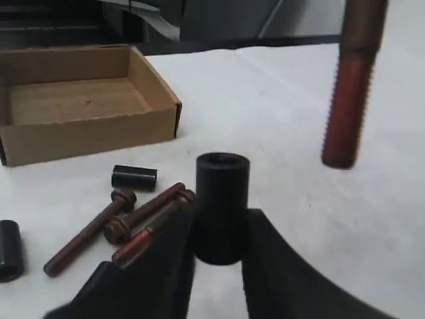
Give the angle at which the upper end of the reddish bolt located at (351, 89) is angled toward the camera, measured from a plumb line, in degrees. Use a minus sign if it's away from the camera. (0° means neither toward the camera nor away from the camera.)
-4
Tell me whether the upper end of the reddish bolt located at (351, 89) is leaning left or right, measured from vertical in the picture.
Right.
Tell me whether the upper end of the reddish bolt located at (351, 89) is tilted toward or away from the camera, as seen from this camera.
Toward the camera.
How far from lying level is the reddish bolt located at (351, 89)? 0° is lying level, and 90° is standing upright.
77°.
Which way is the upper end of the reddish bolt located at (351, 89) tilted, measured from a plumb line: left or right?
Left.
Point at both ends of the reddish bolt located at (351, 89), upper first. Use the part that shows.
(365, 0) and (338, 168)
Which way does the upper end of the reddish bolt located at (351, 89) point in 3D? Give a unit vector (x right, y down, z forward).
[-0.03, -0.88, -0.47]
